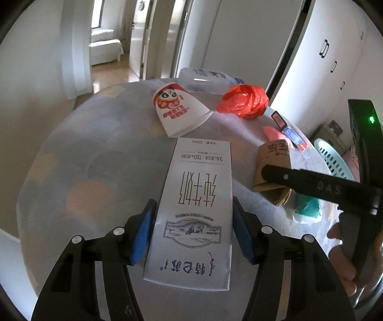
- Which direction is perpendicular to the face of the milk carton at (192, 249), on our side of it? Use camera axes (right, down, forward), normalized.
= (-0.01, -0.74, -0.67)
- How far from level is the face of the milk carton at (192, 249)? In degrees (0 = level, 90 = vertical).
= 16°
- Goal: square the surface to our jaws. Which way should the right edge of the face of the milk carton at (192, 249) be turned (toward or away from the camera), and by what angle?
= Turn it 1° away from the camera
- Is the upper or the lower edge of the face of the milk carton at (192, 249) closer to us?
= The lower edge
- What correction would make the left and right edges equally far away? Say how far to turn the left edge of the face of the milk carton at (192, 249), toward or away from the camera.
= 0°
